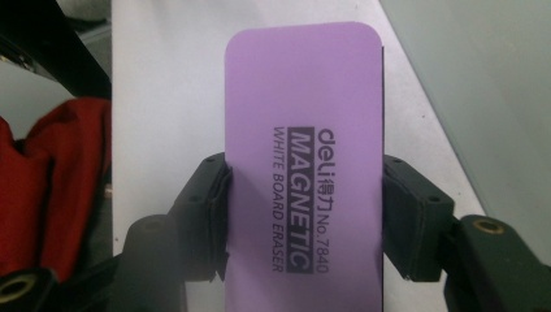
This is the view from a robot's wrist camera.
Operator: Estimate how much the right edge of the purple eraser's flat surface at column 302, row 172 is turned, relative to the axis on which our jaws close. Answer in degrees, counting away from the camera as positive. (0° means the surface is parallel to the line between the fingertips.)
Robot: -9
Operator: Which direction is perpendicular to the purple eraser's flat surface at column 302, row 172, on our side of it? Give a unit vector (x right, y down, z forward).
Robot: [-0.16, -0.01, -0.99]
